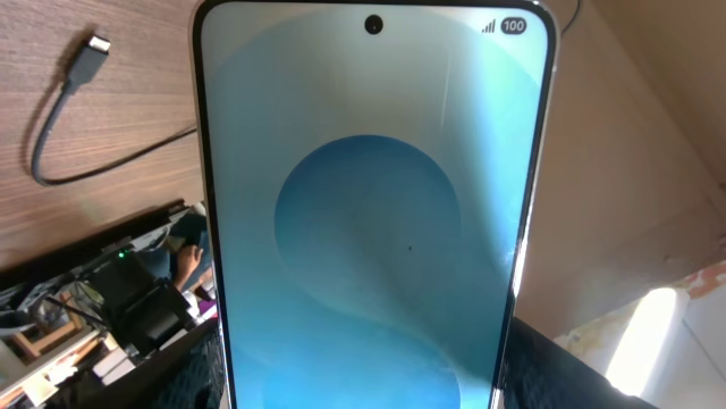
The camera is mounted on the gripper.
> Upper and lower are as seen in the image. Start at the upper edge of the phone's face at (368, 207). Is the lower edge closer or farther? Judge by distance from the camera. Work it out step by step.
Normal (right, down, forward): x=-0.04, y=0.30, z=-0.95
Result: farther
